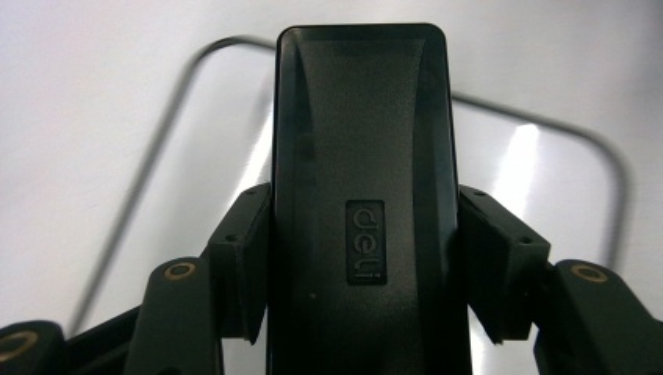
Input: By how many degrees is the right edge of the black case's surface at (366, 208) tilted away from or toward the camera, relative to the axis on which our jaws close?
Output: 2 deg toward
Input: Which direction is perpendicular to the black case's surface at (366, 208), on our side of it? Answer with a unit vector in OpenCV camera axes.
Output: x=-0.03, y=-0.17, z=-0.98
